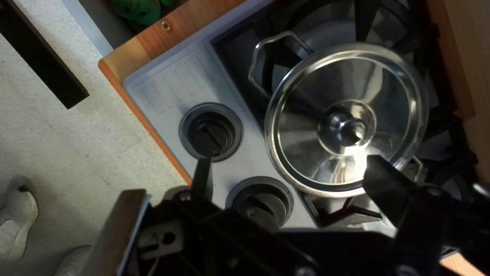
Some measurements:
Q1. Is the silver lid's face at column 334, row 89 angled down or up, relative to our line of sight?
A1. Down

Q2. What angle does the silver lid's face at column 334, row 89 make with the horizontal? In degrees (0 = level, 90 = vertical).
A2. 3°

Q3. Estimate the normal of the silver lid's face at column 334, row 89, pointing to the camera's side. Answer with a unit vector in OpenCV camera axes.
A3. x=0.06, y=0.35, z=-0.93

